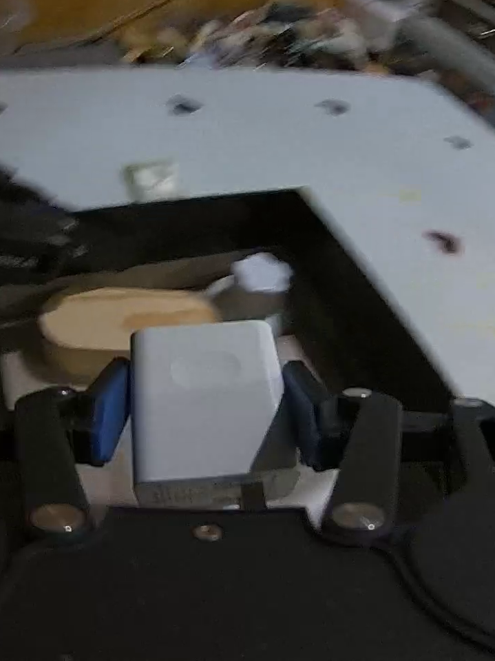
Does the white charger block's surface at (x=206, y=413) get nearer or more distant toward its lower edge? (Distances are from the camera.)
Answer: Nearer
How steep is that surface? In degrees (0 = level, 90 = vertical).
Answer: 13 degrees
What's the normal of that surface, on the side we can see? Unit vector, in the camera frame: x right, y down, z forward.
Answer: [0.04, -0.54, -0.84]
